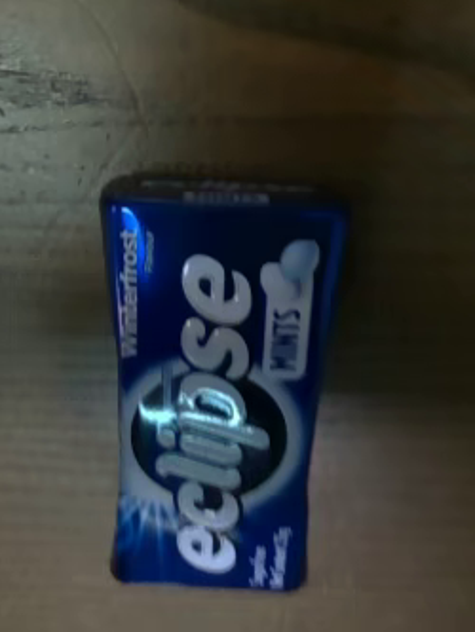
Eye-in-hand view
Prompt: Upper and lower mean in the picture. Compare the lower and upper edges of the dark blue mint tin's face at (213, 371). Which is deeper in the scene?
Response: Lower

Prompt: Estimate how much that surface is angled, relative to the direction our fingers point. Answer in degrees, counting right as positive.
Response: 0

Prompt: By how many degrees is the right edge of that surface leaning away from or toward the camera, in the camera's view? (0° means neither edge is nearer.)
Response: Toward by 3°

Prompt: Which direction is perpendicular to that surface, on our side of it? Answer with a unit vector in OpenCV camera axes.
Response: [-0.01, 0.35, -0.94]

